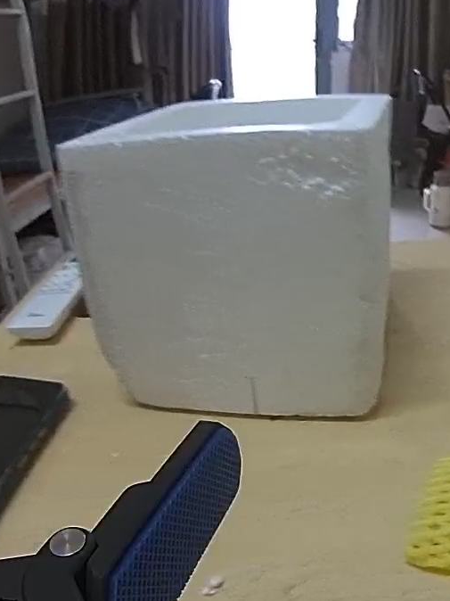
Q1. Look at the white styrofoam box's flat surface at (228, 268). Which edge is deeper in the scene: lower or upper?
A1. The lower edge.

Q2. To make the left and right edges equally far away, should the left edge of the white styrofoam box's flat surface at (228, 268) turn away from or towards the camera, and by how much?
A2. Turn it 19 deg towards the camera.

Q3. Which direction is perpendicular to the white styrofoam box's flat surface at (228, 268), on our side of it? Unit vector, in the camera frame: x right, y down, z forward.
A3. x=-0.30, y=0.45, z=-0.84

